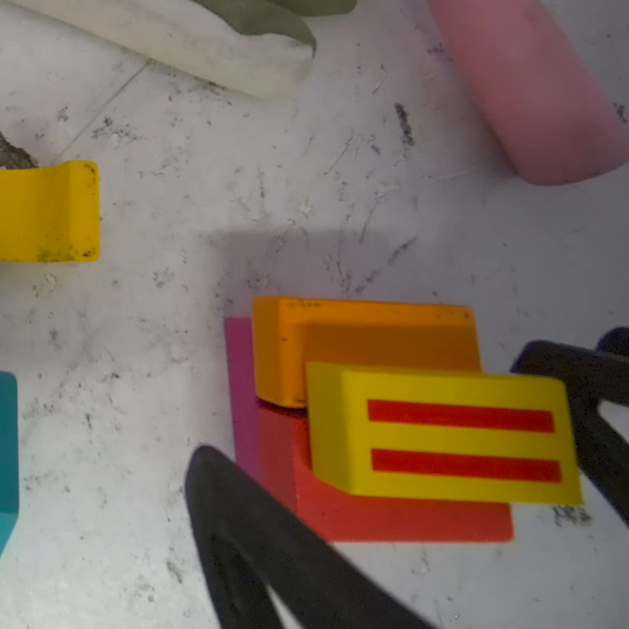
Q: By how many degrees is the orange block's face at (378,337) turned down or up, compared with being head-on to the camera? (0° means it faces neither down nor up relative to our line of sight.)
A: 0°
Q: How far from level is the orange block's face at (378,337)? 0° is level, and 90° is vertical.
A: 2°
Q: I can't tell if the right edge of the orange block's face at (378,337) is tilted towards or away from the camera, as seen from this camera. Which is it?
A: away
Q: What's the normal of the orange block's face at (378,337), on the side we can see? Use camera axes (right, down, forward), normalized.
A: [0.61, -0.03, -0.79]
